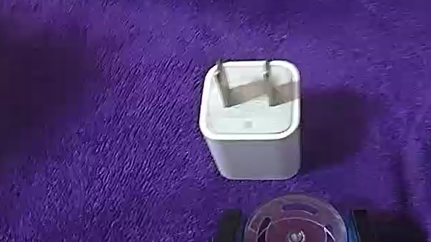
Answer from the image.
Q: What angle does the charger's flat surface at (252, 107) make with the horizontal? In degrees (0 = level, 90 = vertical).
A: 2 degrees.
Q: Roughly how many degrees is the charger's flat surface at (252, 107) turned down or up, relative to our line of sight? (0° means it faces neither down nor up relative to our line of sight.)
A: 29 degrees up.
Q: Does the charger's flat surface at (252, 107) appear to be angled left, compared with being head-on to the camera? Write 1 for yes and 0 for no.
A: 1
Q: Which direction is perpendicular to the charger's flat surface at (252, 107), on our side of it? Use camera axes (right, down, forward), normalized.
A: [-0.21, -0.46, -0.86]
